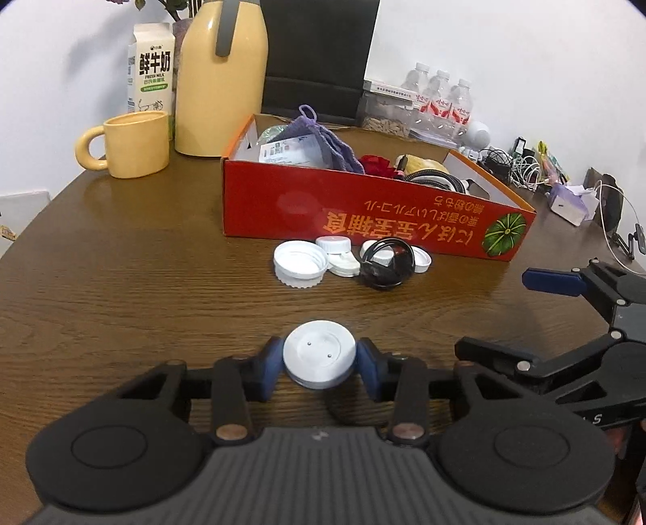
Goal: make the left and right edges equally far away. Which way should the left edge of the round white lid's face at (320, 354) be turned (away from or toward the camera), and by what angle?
Turn it toward the camera by 2°
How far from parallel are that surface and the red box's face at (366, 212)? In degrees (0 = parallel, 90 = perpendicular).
89°
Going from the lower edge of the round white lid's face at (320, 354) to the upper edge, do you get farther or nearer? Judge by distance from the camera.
Farther
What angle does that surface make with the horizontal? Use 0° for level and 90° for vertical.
12°
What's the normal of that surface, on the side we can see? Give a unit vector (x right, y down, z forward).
[-0.03, -0.77, -0.64]
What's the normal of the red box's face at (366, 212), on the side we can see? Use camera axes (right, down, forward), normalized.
[0.11, 0.65, -0.76]
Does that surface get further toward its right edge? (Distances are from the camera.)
Yes
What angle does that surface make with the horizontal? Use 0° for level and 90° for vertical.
87°
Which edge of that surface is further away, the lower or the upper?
Lower
